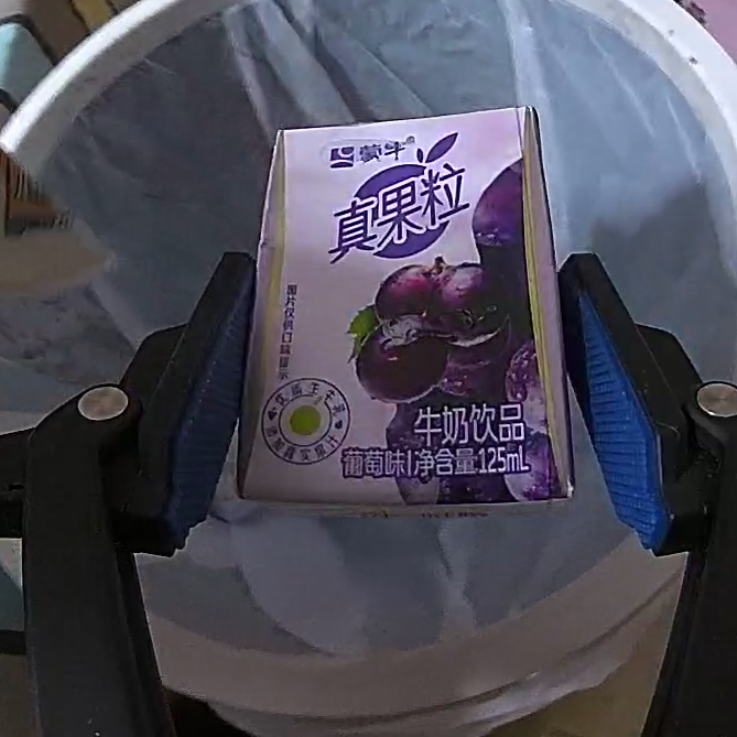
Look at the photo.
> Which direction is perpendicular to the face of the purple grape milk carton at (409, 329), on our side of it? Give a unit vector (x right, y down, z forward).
[-0.23, -0.28, -0.93]
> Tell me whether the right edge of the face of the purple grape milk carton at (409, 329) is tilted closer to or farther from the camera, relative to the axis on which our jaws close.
closer
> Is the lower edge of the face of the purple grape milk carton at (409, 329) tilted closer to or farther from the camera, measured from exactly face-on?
closer
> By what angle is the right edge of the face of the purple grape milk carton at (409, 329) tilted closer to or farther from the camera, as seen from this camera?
closer by 11°
